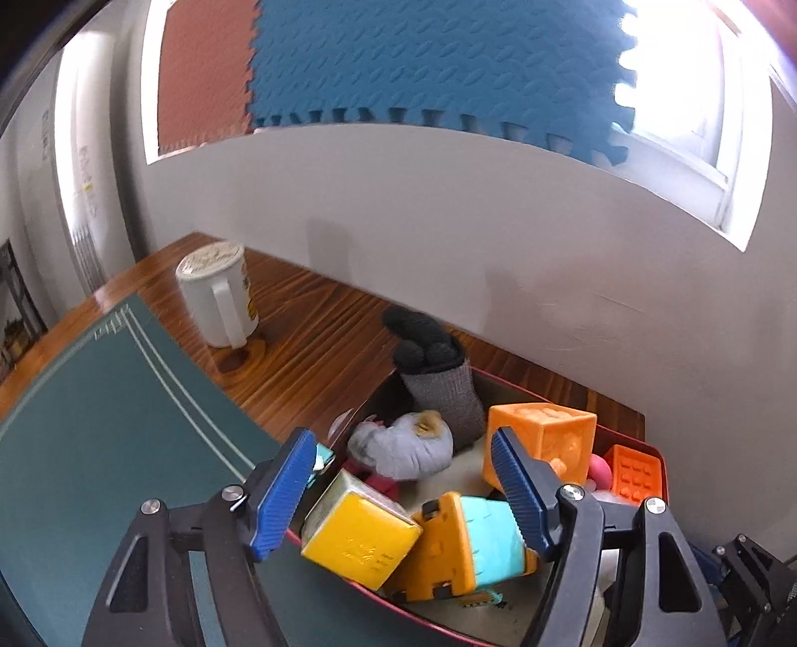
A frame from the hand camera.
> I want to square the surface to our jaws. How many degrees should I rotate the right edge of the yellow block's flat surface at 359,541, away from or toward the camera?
Turn it toward the camera by 13 degrees
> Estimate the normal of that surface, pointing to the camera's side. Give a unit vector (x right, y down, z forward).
(0.22, -0.24, -0.95)
